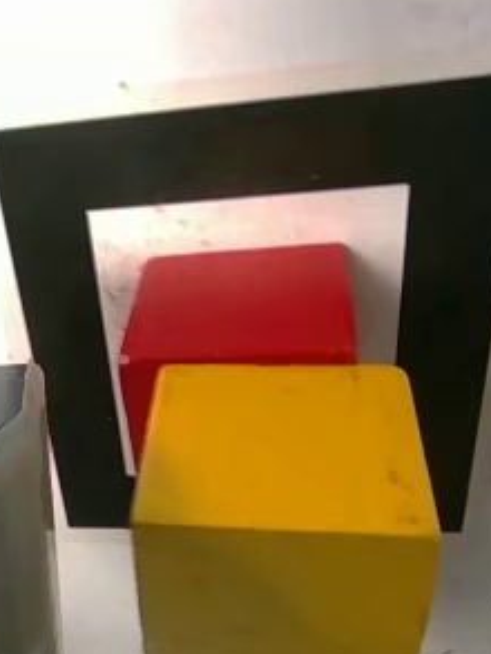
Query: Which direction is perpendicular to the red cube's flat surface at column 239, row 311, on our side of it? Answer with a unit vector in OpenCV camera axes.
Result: (-0.05, -0.85, -0.52)
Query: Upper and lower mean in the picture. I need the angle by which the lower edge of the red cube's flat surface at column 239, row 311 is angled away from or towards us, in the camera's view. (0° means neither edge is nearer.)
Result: towards by 60°
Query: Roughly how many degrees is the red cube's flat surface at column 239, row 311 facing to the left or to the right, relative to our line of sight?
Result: left by 6°
